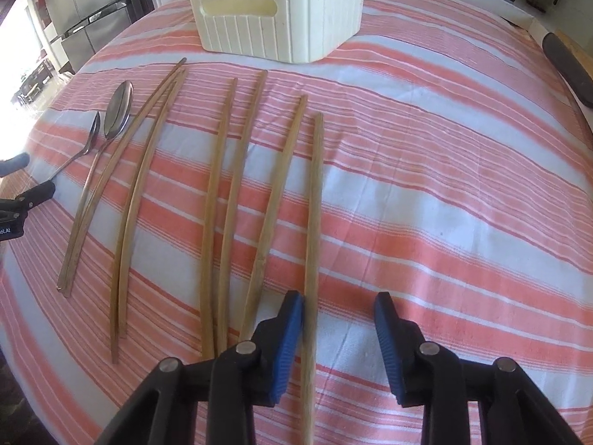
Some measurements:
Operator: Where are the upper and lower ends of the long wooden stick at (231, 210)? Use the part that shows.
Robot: (264, 70) and (221, 354)
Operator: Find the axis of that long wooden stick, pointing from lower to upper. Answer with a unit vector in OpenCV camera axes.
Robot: [0.03, -0.91, 0.42]
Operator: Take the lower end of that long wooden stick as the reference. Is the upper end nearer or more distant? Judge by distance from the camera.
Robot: more distant
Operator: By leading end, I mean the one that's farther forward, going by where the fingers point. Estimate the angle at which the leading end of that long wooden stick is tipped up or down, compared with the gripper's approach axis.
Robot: 52° up
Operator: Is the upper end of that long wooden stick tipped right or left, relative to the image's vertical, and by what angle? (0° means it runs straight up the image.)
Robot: 9° right
